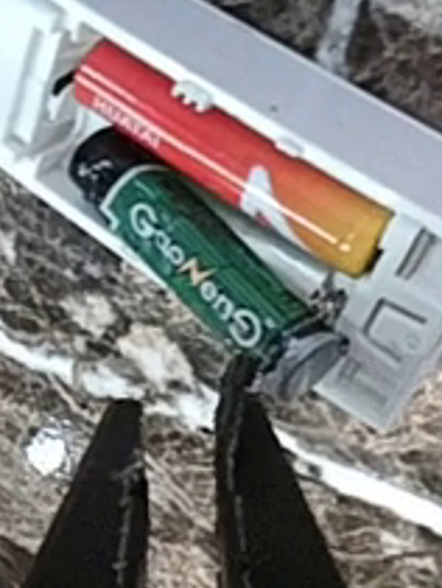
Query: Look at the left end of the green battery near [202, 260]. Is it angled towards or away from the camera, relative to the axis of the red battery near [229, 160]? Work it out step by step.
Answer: Ends: left [84, 141]; right [322, 377]
Axis, right to left (right, down, forward): (-0.63, -0.64, 0.43)
Other ends: left [81, 63]; right [378, 254]
Other axis, right to left: (-0.78, -0.56, 0.27)
Result: away
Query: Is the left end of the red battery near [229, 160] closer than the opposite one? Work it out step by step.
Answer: Ends: left [81, 63]; right [378, 254]
Axis, right to left (right, down, forward): (-0.78, -0.56, 0.27)
Result: nope
